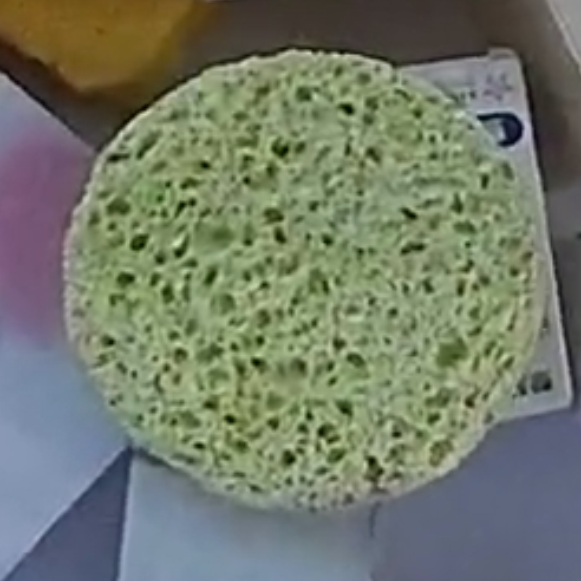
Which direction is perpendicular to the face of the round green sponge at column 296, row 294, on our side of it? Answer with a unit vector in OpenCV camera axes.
x=-0.04, y=0.02, z=-1.00
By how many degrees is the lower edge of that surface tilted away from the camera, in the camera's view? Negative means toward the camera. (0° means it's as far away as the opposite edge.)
1
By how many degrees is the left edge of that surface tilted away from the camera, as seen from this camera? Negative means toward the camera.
2
